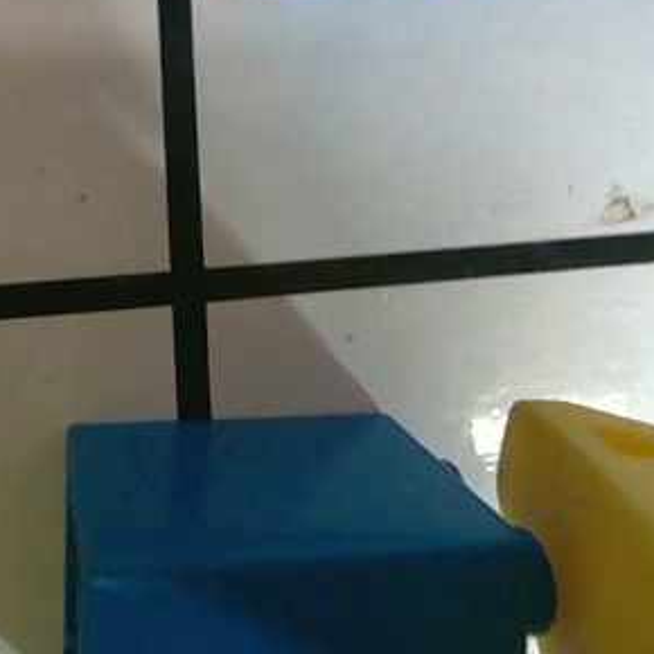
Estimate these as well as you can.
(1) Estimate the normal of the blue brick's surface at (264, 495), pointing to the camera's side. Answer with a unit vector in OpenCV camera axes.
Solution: x=0.01, y=-0.98, z=-0.19
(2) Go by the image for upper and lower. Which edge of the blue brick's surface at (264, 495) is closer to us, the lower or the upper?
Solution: The lower edge.
